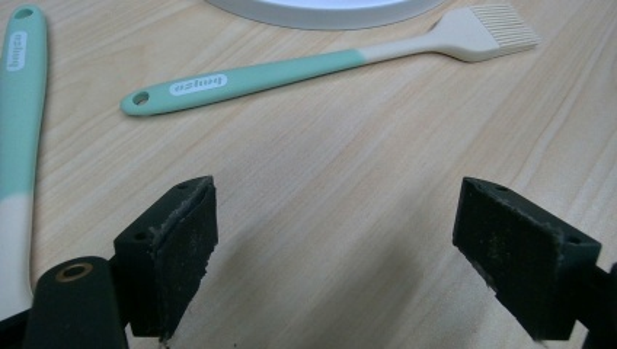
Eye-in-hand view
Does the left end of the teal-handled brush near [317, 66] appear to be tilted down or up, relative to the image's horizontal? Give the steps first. Ends: left [121, 107]; right [538, 20]
Result: Down
